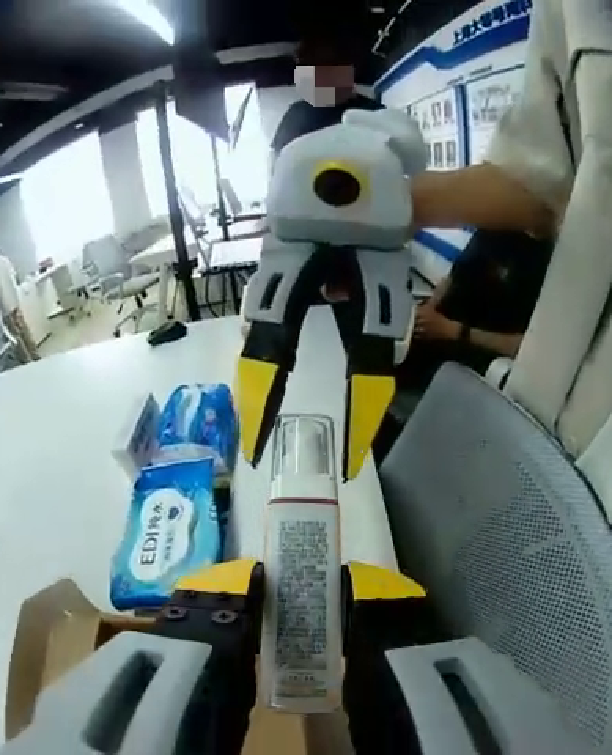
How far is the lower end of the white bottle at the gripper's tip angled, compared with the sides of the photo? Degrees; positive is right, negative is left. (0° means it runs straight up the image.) 0
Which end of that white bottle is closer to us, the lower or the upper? The lower end.
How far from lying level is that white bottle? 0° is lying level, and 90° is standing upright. 10 deg.
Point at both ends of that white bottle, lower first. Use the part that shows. (301,713) and (303,415)
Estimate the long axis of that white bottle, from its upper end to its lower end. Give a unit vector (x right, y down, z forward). x=0.00, y=0.70, z=-0.71
